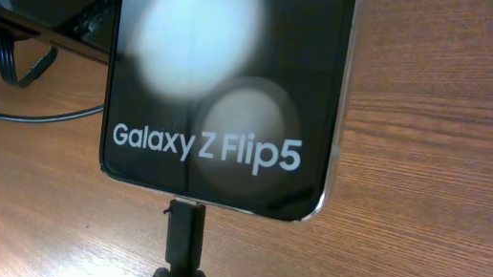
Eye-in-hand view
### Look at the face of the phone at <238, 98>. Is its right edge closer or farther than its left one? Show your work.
Normal (right, down, forward): (-0.28, -0.13, -0.95)
Result: closer

